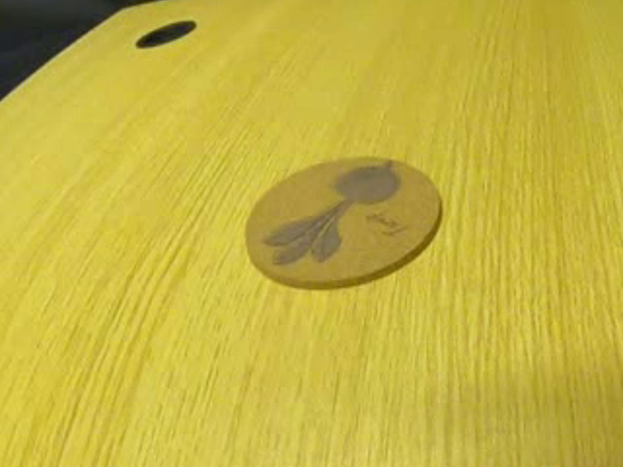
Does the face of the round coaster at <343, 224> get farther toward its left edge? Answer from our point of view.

yes

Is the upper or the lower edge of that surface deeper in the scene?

upper

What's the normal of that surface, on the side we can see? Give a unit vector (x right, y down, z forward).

(-0.23, -0.73, -0.65)

